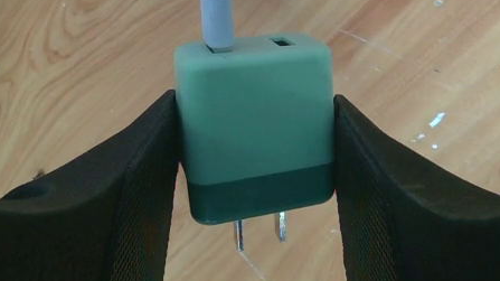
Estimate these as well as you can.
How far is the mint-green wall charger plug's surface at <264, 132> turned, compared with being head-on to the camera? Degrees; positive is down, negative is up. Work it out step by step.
Normal (right, down, forward): [0.16, 0.36, -0.92]
Result: 20

